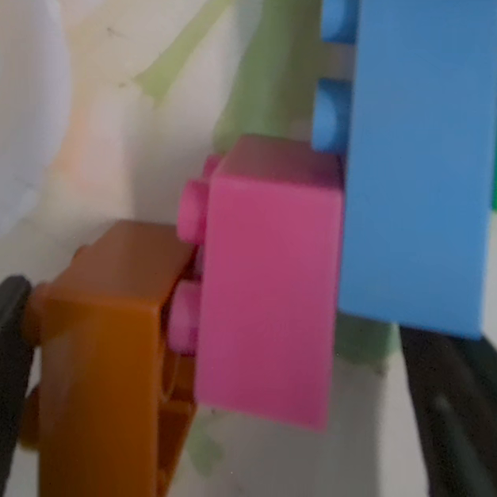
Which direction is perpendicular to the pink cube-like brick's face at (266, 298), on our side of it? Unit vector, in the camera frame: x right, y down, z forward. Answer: (-0.21, 0.34, -0.92)
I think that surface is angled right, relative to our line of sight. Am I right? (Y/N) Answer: N
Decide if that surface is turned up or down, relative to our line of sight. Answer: down
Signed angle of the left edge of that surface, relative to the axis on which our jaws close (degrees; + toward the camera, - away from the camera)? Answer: -15
